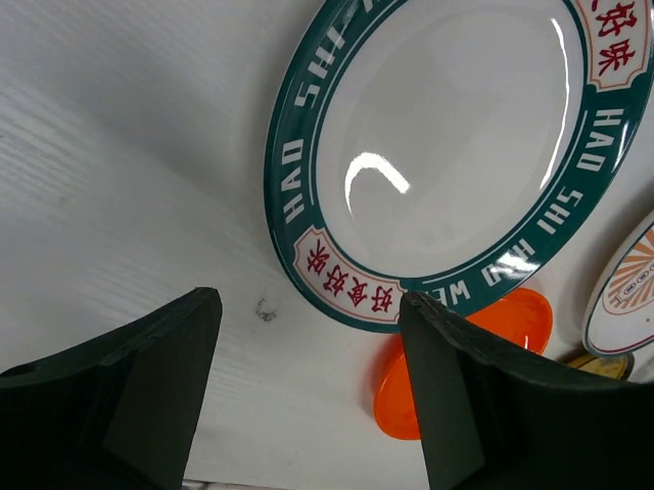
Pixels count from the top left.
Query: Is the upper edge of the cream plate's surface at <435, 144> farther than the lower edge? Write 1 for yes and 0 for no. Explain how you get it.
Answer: Normal (right, down, forward): (0.37, 0.50, -0.78)
Result: 0
